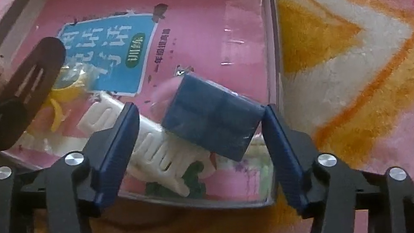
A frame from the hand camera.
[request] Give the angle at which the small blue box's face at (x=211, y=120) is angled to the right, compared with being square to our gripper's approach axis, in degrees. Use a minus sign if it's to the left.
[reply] -14
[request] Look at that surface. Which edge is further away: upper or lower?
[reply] the lower edge
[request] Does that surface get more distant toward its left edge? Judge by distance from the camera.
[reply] yep
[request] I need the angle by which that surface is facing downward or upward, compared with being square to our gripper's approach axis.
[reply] upward by 22 degrees
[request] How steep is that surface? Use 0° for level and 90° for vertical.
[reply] 30 degrees
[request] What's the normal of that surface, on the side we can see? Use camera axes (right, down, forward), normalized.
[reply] x=-0.19, y=0.14, z=-0.97
